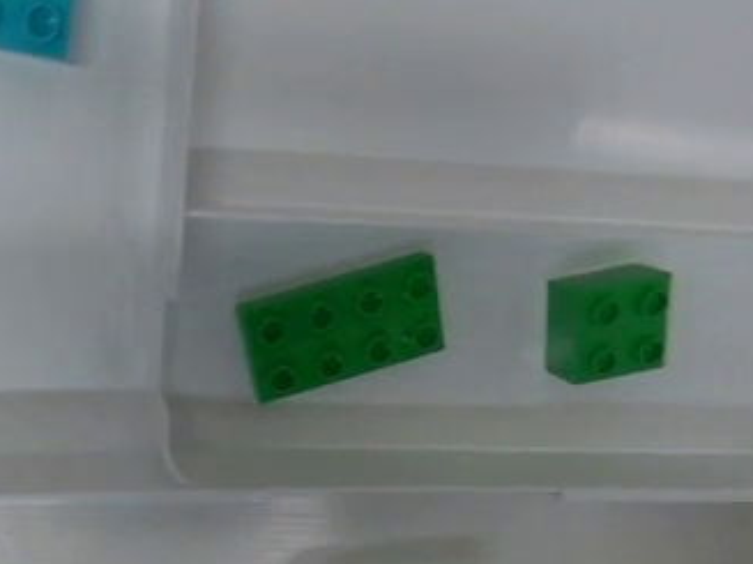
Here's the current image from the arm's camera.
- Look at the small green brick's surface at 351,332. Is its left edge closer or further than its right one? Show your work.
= Normal (right, down, forward): x=0.36, y=0.12, z=-0.92
Result: Closer
